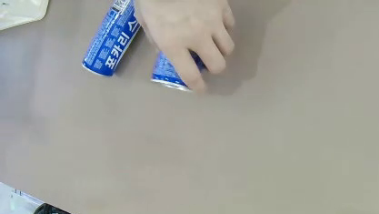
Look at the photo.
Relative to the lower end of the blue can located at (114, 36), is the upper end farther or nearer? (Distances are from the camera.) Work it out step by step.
Ends: upper (134, 1); lower (95, 73)
Axis, lower to upper (right, down, forward): x=0.49, y=-0.82, z=-0.29
Result: Nearer.
